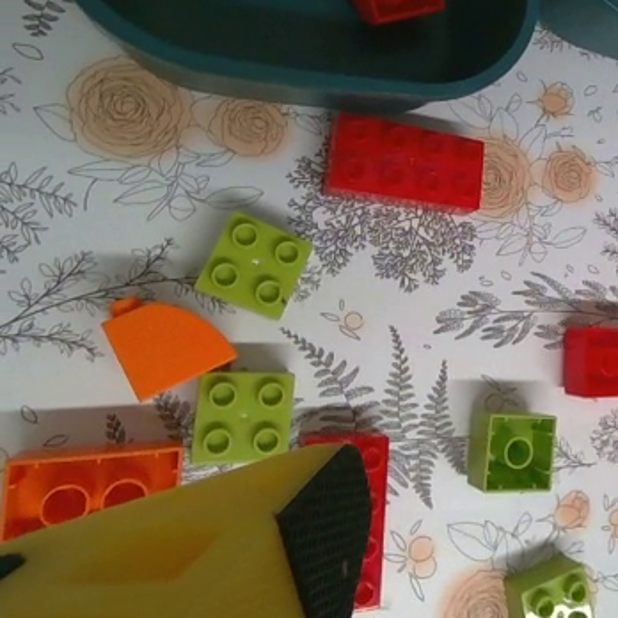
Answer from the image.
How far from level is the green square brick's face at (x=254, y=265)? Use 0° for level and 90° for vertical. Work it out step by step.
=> Normal (right, down, forward): x=0.16, y=-0.02, z=-0.99
Up: x=0.15, y=-0.01, z=-0.99
Result: 1°
